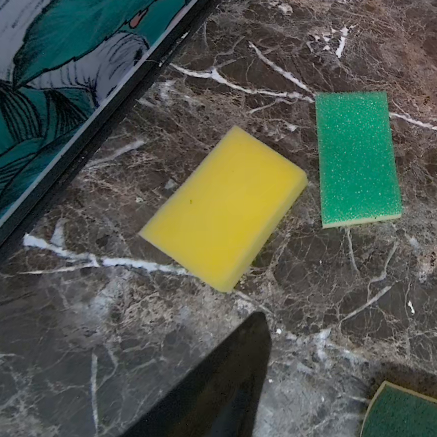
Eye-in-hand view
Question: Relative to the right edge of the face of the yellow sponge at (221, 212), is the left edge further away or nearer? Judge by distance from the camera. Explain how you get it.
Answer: Normal (right, down, forward): x=-0.27, y=-0.21, z=-0.94
Result: Further away

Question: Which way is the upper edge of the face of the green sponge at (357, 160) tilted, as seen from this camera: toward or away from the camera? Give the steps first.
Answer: Normal (right, down, forward): x=-0.26, y=-0.20, z=-0.95
Result: Away

